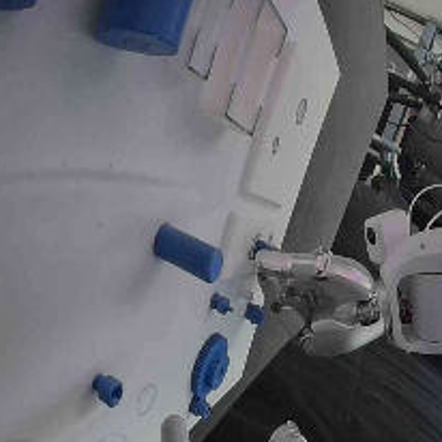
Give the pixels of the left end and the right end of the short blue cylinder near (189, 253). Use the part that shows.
(155, 237) and (221, 269)
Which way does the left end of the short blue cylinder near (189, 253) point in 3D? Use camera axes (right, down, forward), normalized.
(-0.83, -0.31, 0.46)
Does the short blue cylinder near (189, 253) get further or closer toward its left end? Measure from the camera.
Further
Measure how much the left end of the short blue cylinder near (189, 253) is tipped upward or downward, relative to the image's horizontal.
Upward by 26 degrees
